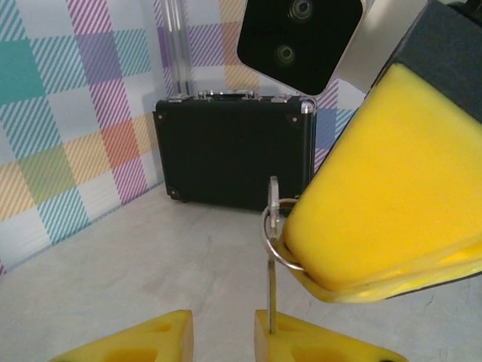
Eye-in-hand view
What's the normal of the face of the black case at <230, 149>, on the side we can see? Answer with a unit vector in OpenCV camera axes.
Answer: [-0.36, 0.43, -0.83]
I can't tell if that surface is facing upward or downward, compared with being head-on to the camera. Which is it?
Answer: Downward
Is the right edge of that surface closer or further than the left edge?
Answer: Closer
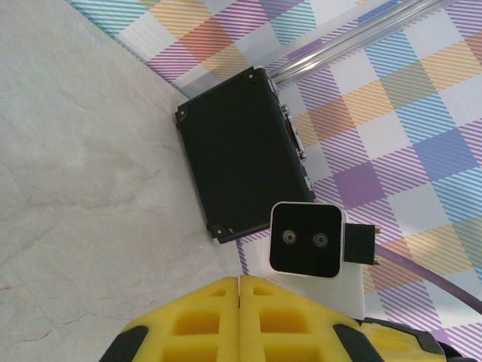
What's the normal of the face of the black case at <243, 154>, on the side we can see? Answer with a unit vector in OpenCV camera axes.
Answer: [-0.39, -0.04, -0.92]
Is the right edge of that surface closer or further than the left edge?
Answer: Closer
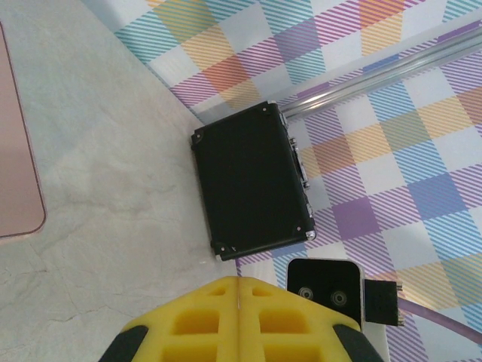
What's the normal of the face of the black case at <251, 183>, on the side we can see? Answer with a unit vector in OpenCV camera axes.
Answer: [-0.37, -0.17, -0.91]
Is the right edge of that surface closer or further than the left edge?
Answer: Closer
